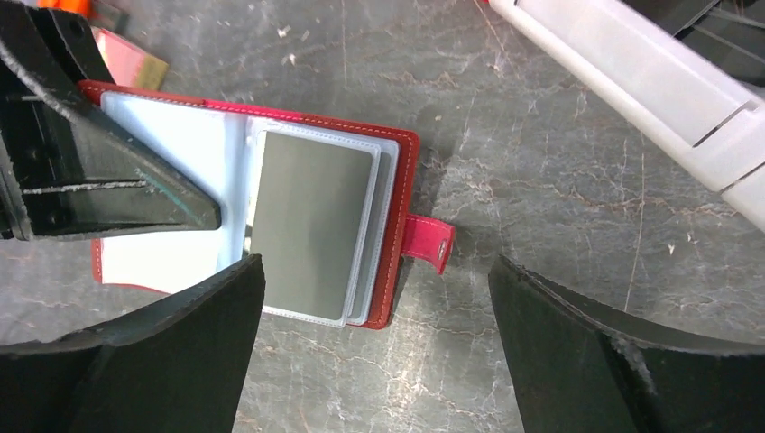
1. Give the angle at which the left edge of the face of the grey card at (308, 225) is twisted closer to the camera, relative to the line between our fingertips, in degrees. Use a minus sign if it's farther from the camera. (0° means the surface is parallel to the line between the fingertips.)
-6
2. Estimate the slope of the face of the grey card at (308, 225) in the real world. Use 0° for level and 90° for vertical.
29 degrees.
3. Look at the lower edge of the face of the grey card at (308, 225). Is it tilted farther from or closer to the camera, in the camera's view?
Farther from the camera.
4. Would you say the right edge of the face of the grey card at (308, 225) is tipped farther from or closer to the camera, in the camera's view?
Closer to the camera.
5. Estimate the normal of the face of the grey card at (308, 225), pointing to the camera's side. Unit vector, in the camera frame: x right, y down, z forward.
x=-0.10, y=0.18, z=-0.98
